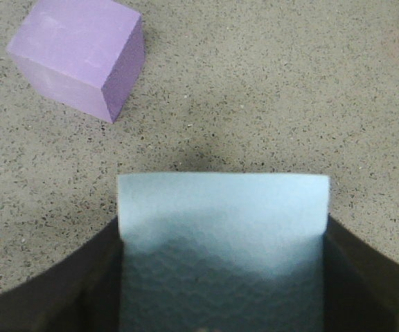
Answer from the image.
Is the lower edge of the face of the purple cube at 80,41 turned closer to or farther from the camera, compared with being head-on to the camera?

closer

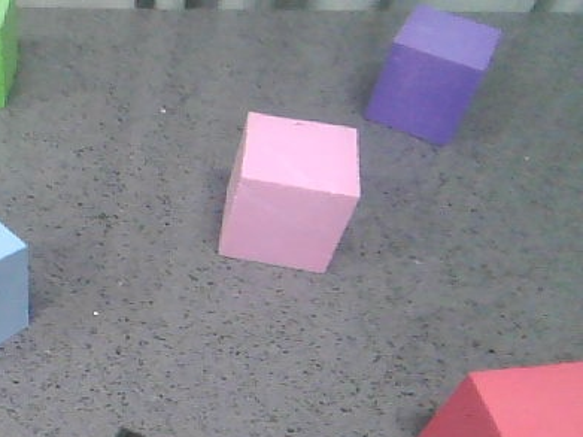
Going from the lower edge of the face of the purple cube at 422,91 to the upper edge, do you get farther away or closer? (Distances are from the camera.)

closer

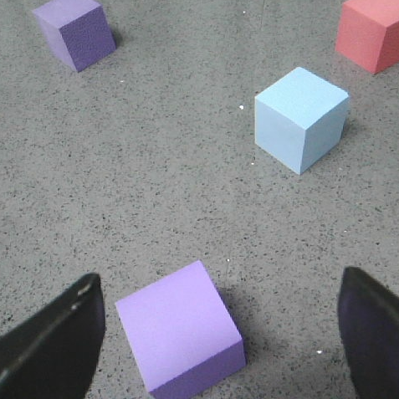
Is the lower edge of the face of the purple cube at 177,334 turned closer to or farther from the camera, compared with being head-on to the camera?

closer

